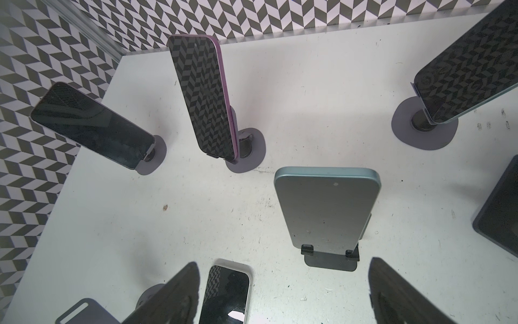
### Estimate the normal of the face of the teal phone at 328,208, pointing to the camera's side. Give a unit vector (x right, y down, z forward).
(-0.21, 0.75, -0.62)

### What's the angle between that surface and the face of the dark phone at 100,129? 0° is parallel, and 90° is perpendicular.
60°.

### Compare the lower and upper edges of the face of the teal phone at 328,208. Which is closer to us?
Upper.

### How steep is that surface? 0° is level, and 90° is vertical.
69°.

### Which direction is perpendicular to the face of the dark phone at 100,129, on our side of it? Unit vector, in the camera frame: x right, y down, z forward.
(0.53, 0.11, -0.84)

